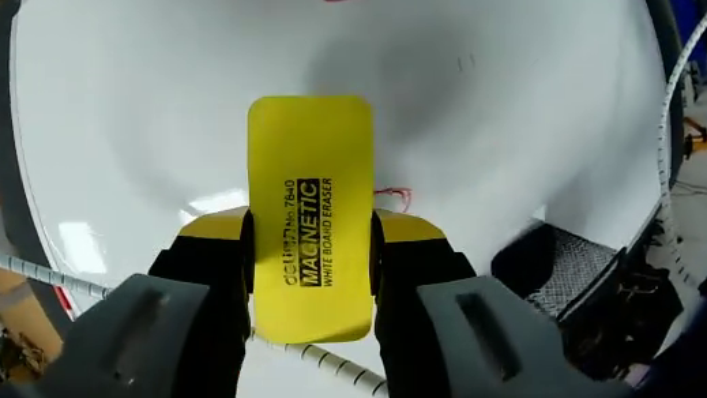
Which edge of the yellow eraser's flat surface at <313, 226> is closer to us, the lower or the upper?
upper
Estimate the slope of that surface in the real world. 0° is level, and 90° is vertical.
8 degrees
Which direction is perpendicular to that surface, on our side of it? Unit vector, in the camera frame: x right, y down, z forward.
x=0.13, y=0.13, z=-0.98
